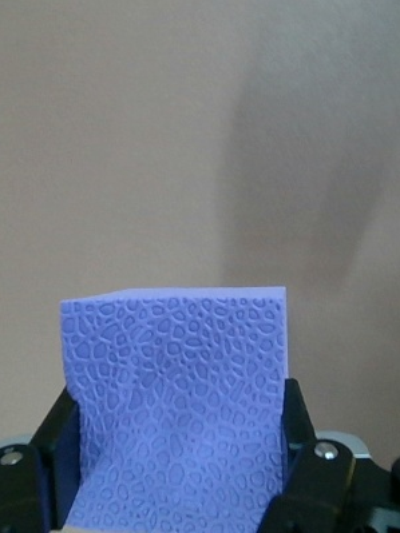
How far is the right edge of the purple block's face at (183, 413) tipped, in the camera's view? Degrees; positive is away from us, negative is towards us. -8
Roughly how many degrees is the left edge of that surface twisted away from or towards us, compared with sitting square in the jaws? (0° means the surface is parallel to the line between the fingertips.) away by 5 degrees
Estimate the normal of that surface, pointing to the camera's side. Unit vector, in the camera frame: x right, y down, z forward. (-0.11, -0.03, -0.99)
